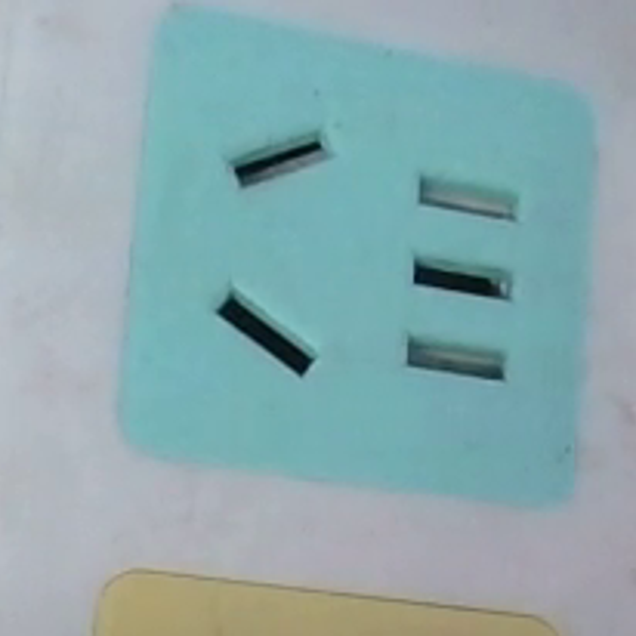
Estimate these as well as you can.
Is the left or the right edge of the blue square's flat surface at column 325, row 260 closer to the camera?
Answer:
Left.
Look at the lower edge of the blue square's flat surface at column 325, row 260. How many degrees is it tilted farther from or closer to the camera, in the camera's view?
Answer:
27° closer.
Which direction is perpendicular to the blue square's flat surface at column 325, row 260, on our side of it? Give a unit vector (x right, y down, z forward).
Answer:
[0.13, -0.42, -0.90]
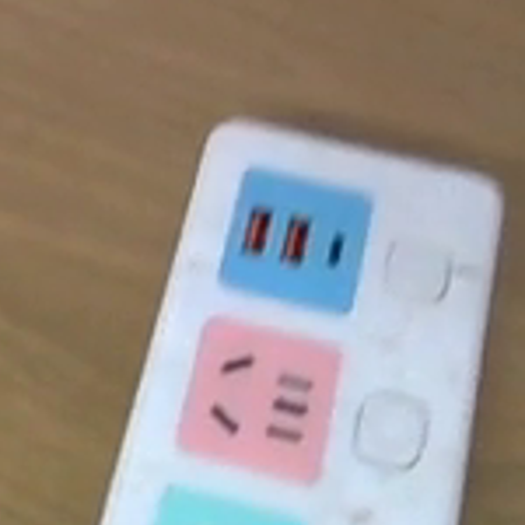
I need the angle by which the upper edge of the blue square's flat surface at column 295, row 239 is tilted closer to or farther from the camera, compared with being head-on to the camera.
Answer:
24° farther.
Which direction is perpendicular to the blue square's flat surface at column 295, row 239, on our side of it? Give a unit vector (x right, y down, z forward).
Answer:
[0.07, -0.39, -0.92]
